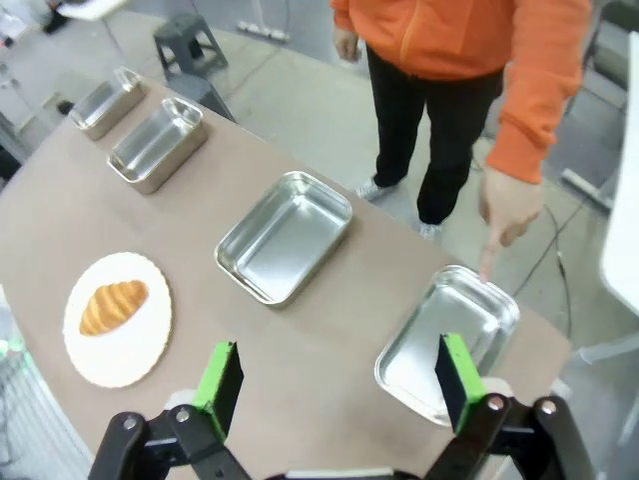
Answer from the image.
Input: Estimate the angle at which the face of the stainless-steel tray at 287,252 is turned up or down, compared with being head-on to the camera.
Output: Up by 23°.
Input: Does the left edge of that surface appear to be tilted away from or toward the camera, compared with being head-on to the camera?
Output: Away.
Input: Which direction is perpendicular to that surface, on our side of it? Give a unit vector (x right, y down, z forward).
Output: (-0.12, -0.42, -0.90)
